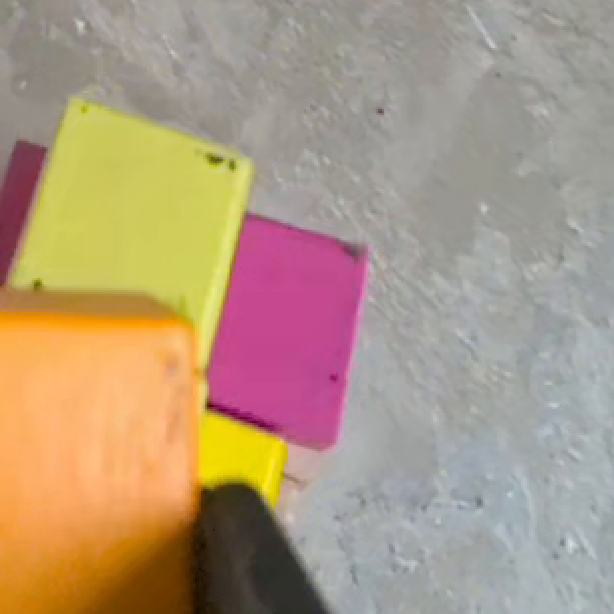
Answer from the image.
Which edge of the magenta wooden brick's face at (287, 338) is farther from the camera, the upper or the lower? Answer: The upper edge.
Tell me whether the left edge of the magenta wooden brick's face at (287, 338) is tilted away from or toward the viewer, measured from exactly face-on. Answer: Toward the viewer.
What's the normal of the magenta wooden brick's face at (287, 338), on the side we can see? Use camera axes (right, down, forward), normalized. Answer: (0.17, -0.18, -0.97)
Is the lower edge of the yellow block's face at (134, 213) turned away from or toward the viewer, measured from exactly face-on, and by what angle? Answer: 15 degrees toward the viewer.
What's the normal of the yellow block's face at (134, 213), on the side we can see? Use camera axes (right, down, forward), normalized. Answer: (0.13, -0.20, -0.97)
